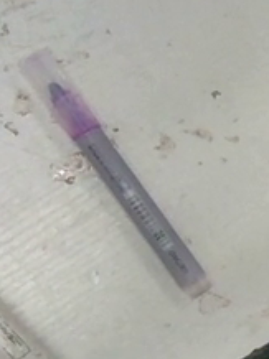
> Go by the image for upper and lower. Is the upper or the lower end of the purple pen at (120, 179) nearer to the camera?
lower
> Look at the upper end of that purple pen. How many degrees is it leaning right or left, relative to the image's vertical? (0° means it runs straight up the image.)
left by 36°
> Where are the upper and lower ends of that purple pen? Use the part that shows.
(31, 55) and (203, 293)
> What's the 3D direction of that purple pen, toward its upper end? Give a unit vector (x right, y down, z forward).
[-0.54, -0.82, 0.17]
